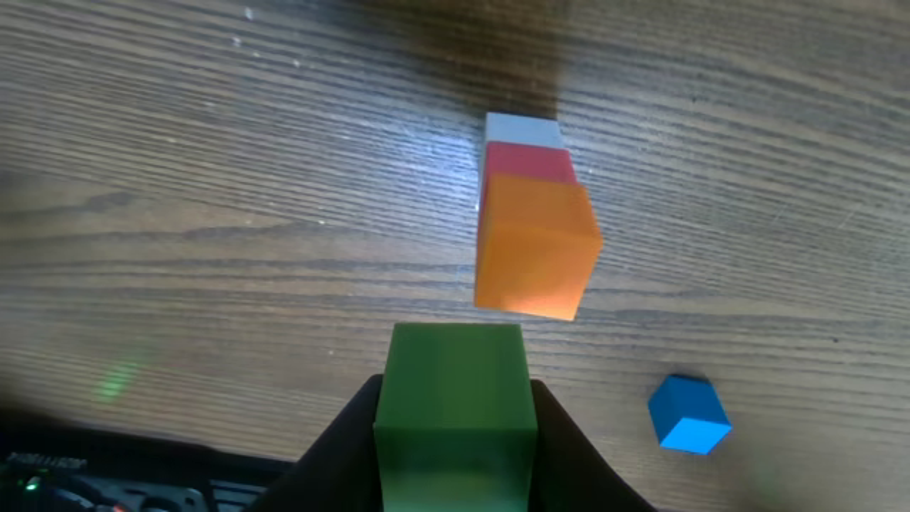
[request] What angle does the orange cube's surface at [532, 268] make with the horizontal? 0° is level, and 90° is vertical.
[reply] 5 degrees
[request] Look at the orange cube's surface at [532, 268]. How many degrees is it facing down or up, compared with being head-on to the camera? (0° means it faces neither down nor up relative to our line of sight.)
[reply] down by 33 degrees
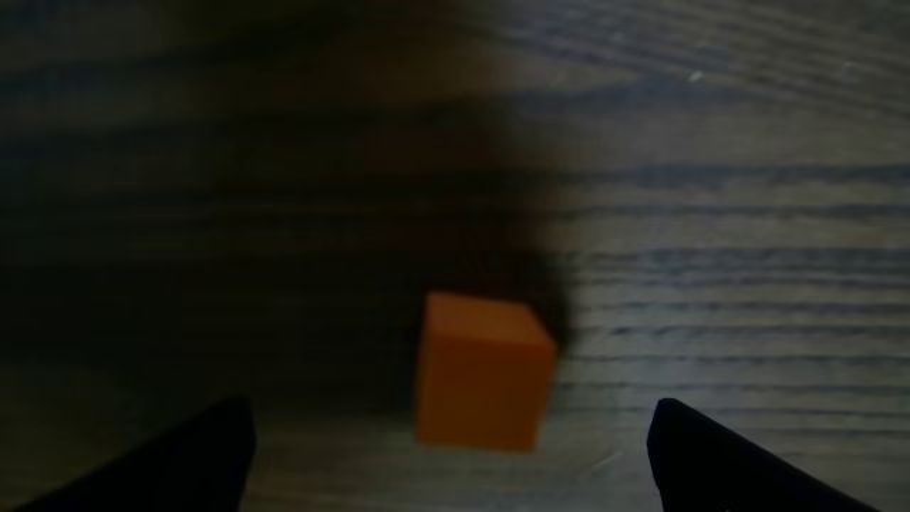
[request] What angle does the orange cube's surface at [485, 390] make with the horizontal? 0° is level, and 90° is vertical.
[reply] 2 degrees
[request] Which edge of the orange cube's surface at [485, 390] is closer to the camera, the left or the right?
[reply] the left edge
